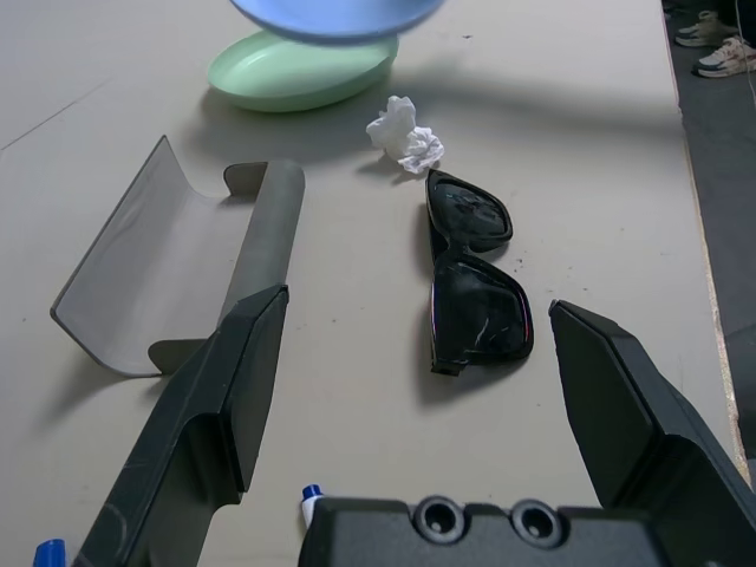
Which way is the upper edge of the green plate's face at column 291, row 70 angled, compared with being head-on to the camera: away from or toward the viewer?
away

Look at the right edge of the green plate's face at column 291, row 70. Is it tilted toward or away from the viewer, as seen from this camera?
toward

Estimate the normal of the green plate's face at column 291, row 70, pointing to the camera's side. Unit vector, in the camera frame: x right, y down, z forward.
x=-0.09, y=-0.66, z=-0.75

